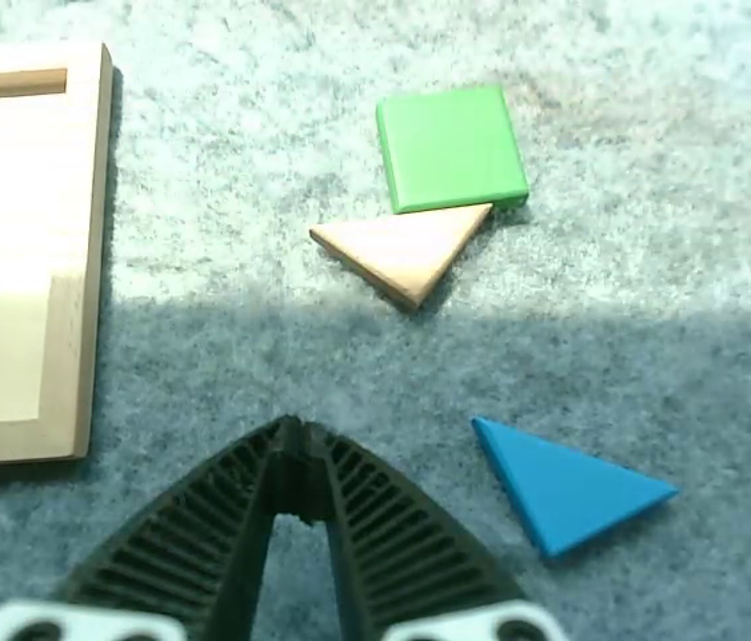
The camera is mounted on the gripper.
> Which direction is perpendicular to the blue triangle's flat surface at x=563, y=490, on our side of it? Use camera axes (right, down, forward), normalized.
(0.03, -0.31, -0.95)
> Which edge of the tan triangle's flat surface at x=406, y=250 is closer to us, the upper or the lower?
The lower edge.
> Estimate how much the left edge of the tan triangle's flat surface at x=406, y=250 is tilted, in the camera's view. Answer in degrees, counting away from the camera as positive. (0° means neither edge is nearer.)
-6
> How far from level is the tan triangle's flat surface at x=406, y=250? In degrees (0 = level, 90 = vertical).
1 deg.
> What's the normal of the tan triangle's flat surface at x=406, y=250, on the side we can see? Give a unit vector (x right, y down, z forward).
(0.05, -0.30, -0.95)
